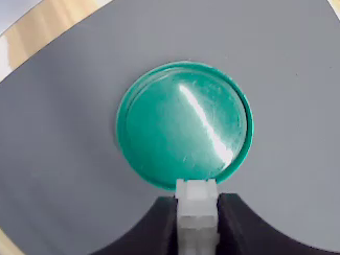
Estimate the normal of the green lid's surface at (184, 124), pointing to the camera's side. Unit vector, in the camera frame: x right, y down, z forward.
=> [0.03, 0.09, -1.00]
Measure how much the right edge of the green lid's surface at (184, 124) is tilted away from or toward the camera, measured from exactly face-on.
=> 4 deg away from the camera.
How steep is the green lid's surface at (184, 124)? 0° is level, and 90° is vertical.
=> 1 deg.
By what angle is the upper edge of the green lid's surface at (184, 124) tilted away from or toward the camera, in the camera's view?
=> 5 deg toward the camera.
